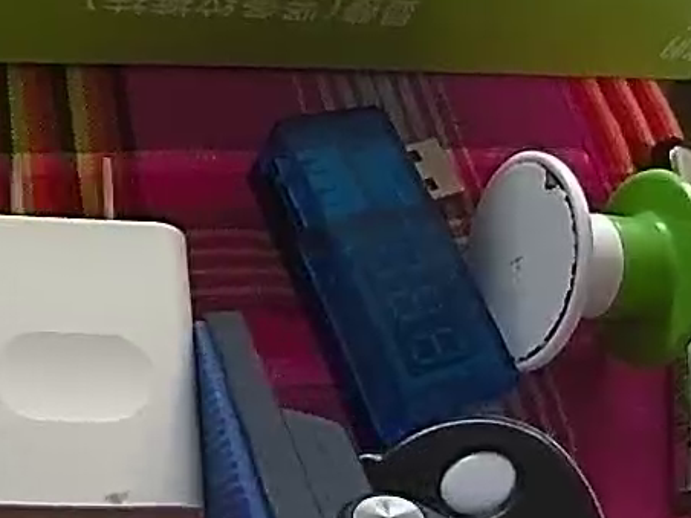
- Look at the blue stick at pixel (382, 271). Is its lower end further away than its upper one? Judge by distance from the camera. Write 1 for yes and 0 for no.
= 0
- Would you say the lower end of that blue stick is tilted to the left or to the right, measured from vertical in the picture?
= right
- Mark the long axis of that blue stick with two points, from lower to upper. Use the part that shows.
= (445, 437) and (312, 105)
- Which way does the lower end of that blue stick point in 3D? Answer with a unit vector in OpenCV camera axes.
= x=0.35, y=0.88, z=-0.31
